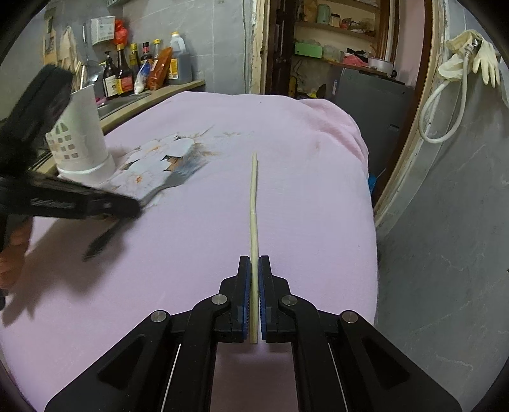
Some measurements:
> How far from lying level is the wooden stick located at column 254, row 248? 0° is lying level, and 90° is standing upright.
3 degrees
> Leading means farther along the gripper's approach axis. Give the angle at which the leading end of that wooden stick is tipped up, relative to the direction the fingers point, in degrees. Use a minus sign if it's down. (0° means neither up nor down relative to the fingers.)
29
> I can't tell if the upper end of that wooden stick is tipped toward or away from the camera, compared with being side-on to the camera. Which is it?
Away
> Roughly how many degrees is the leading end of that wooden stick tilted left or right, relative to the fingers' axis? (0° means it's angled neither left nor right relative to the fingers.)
0 degrees
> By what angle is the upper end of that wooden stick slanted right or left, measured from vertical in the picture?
1 degree left
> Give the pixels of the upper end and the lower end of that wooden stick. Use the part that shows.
column 253, row 152 and column 255, row 343
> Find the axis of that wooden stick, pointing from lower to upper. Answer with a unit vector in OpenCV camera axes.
x=-0.01, y=-0.68, z=0.73
